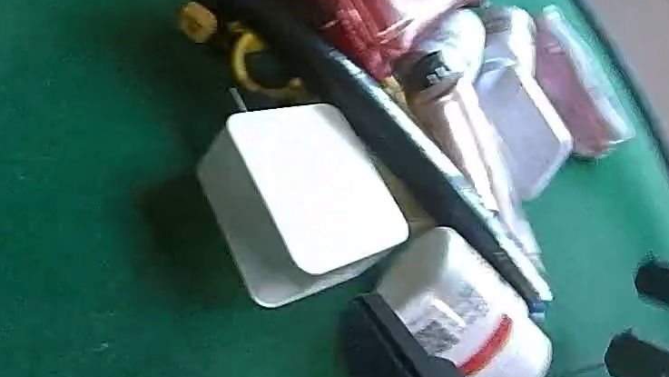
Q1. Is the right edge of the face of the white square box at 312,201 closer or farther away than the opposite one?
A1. farther away

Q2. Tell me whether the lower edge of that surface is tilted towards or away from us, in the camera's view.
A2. towards

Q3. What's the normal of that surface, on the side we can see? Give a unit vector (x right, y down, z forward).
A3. (0.55, -0.50, -0.67)

